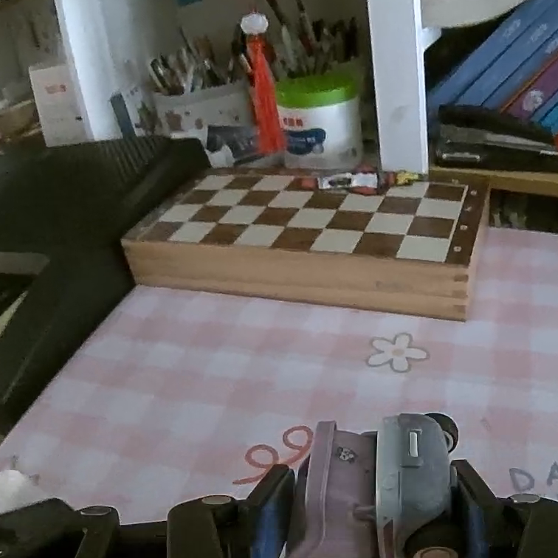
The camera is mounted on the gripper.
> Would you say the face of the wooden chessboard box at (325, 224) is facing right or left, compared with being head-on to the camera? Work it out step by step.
Normal (right, down, forward): x=-0.17, y=-0.82, z=-0.55
Result: left
